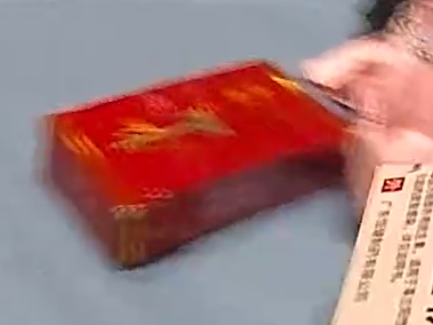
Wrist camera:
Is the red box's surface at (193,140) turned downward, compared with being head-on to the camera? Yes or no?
no
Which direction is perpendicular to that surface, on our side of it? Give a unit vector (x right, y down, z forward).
(0.09, -0.80, -0.60)
